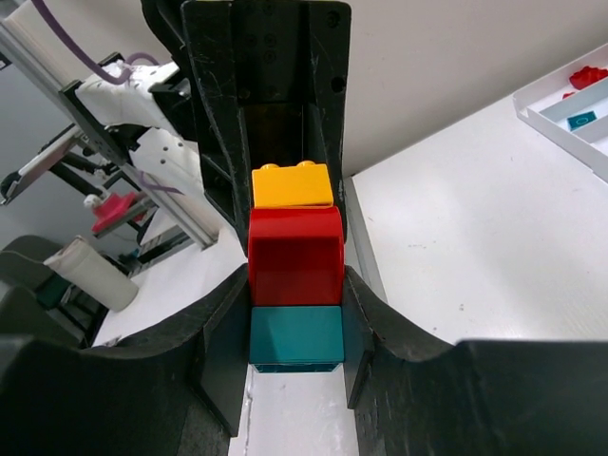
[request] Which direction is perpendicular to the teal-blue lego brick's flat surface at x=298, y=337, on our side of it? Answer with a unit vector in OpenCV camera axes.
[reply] [-0.06, -0.39, -0.92]
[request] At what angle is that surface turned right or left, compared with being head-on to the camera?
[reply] 4 degrees left
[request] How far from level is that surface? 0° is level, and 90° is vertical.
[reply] 39 degrees
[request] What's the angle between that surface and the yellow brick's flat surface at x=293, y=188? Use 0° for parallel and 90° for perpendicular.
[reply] 21 degrees
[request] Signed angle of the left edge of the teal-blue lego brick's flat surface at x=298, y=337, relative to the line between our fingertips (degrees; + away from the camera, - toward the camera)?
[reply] 2
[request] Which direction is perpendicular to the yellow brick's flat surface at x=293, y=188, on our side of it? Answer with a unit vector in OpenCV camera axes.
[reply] [0.05, -0.68, -0.74]
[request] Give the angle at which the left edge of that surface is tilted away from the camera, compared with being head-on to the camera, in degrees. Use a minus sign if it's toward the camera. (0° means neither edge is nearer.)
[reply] -3
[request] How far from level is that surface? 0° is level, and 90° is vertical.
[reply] 35 degrees
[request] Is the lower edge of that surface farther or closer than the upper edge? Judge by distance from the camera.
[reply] closer
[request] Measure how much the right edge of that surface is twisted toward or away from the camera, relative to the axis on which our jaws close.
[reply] 4 degrees away
